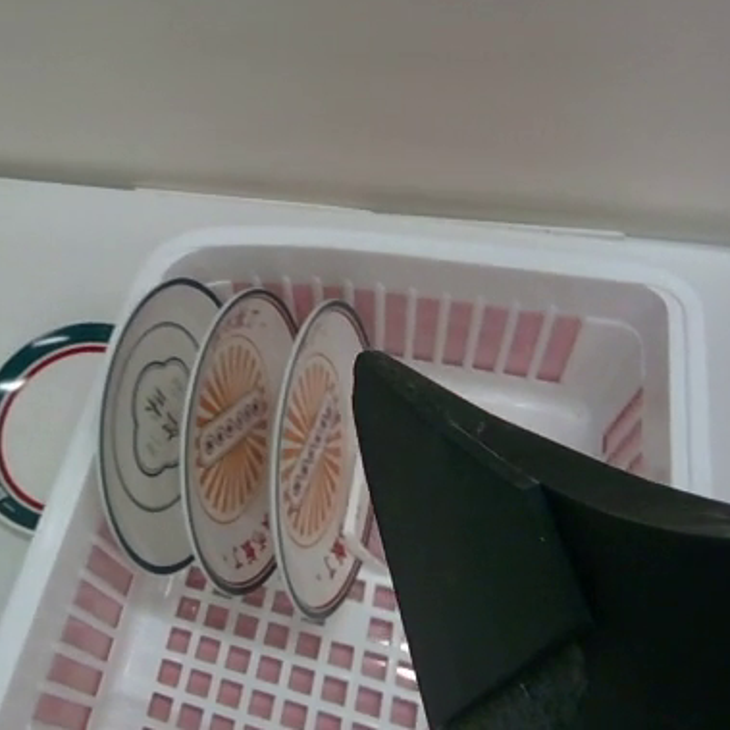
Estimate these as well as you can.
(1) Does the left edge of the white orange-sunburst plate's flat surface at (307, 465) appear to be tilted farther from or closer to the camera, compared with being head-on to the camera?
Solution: Closer
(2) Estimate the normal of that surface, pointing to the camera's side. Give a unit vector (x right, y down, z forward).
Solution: (0.95, 0.04, -0.31)
